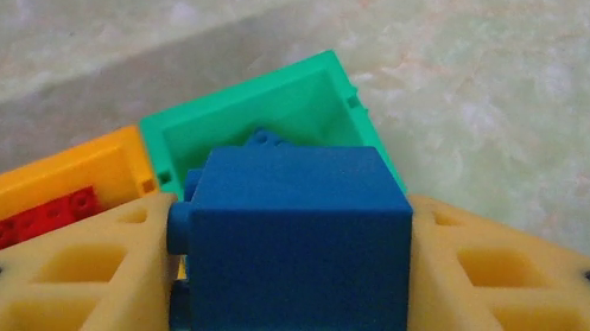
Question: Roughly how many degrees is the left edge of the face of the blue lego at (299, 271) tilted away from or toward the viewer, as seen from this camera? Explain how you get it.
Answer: Normal (right, down, forward): [0.06, 0.35, -0.93]
Result: 5° toward the viewer

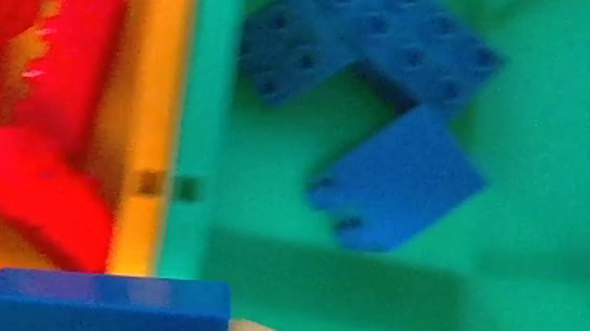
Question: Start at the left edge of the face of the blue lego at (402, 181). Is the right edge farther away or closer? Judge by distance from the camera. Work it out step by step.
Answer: Normal (right, down, forward): [0.23, -0.11, -0.97]
Result: farther away

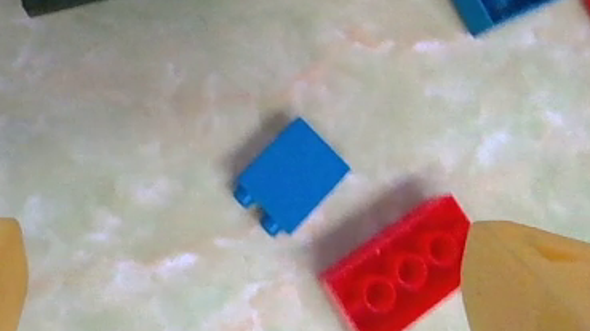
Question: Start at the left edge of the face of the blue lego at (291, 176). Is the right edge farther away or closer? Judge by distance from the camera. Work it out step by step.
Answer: Normal (right, down, forward): [0.19, -0.08, -0.98]
Result: farther away

